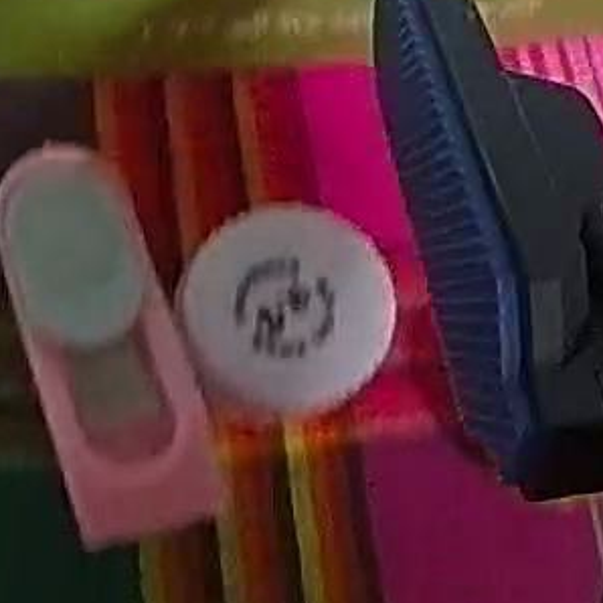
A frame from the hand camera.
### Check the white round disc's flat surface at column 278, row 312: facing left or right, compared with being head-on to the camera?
Right.

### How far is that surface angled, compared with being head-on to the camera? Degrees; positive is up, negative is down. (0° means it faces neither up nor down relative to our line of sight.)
14

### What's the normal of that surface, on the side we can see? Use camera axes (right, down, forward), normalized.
x=0.23, y=-0.24, z=-0.94

